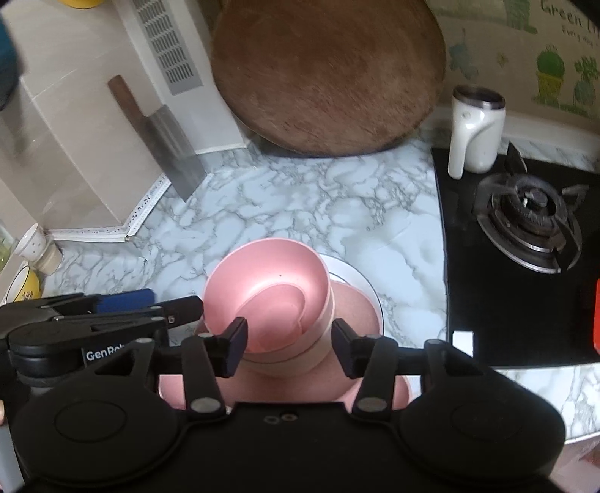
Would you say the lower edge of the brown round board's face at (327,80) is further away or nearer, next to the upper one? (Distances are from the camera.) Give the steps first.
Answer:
Normal (right, down, forward): [-0.13, 0.80, -0.58]
Result: Further away.
